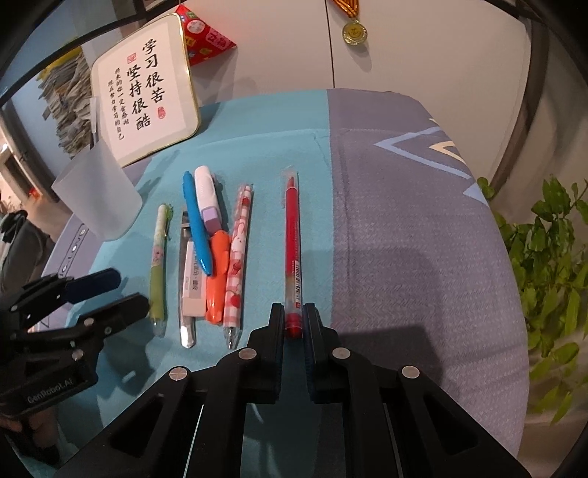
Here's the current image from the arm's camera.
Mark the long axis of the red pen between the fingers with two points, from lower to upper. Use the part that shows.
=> x=294, y=338 and x=291, y=168
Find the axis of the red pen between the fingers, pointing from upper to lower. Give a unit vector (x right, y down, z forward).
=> x=0.02, y=0.81, z=-0.58
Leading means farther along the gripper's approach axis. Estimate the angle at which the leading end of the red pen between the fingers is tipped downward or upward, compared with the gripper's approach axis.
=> 43 degrees upward
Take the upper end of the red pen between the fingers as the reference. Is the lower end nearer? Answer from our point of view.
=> yes
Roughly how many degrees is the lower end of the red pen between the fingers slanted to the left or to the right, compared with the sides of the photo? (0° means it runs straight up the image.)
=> 1 degree to the right
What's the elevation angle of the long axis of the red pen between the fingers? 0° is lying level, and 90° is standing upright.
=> 0 degrees
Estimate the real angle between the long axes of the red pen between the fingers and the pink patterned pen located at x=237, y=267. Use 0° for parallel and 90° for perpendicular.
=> 1 degree
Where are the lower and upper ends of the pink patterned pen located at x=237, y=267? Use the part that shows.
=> x=231, y=350 and x=248, y=184
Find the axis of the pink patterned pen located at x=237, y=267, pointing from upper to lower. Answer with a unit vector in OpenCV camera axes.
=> x=0.03, y=0.81, z=-0.59
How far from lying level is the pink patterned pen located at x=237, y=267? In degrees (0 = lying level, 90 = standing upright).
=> 0 degrees
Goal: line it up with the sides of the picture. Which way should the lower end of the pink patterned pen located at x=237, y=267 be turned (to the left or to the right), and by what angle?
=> turn it 6 degrees to the right
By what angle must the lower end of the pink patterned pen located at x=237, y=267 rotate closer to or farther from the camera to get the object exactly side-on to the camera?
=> turn it 33 degrees farther from the camera
